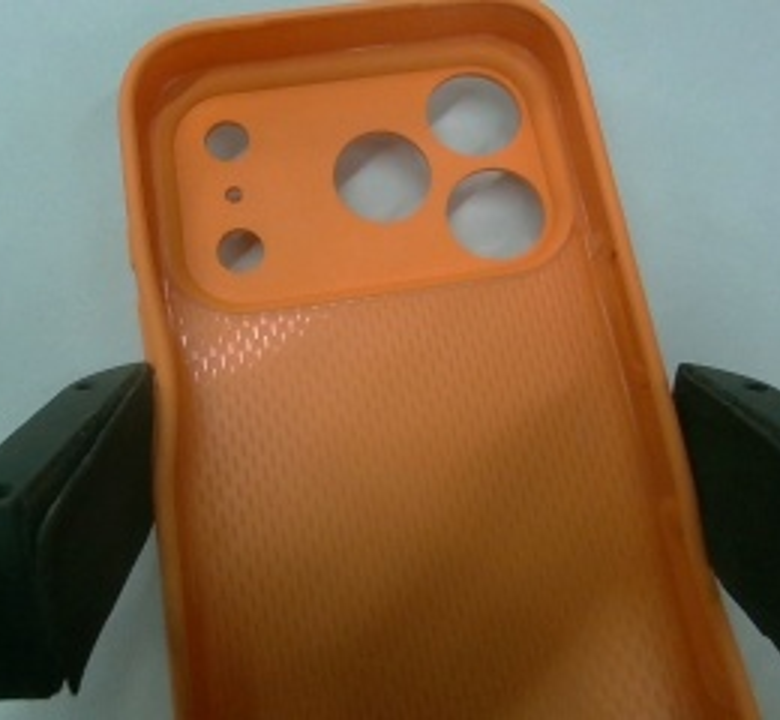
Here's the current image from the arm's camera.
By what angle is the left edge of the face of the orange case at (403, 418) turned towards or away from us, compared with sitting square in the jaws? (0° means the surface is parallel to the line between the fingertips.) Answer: 0 degrees
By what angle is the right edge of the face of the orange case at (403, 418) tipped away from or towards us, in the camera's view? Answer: 5 degrees away from us
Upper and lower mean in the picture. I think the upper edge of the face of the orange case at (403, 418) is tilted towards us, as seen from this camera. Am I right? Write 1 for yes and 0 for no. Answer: 0
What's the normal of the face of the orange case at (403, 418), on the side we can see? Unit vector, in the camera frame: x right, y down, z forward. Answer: x=0.07, y=-0.24, z=-0.97
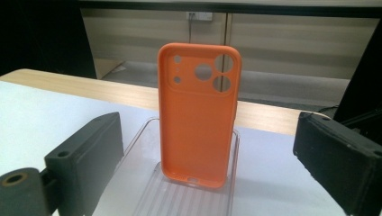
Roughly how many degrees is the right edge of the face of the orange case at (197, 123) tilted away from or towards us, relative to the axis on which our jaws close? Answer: 14 degrees towards us
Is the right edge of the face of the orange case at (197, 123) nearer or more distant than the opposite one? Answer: Nearer
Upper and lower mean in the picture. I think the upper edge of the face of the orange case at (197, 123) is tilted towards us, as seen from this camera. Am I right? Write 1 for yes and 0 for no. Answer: 1
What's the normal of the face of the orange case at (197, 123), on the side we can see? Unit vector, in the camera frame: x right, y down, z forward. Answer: x=-0.23, y=0.38, z=-0.89
